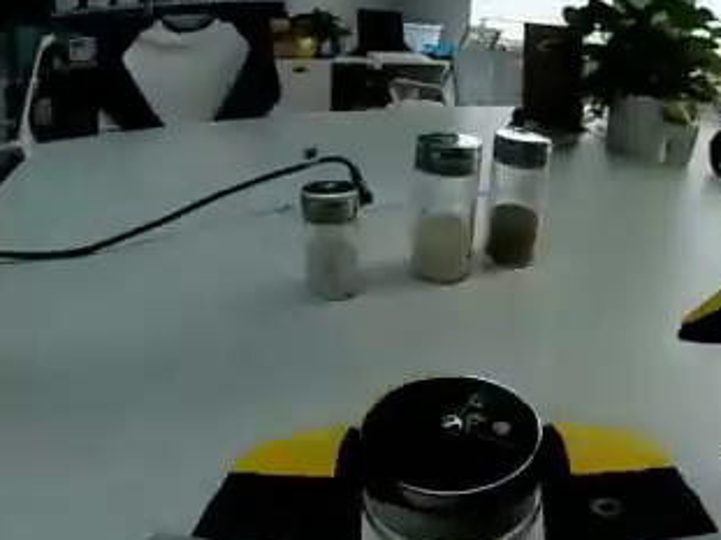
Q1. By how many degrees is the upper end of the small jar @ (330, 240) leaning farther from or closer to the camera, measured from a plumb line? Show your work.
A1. Ends: upper (327, 181); lower (335, 298)
Axis, lower to upper (right, down, forward): [-0.04, -0.89, -0.46]
Up: [-0.01, -0.88, -0.47]
Result: 1 degree farther from the camera

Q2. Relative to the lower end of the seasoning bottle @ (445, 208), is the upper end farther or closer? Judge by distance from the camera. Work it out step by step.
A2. Ends: upper (452, 134); lower (439, 282)
Axis, lower to upper (right, down, forward): [0.01, -0.89, -0.47]
Result: Closer

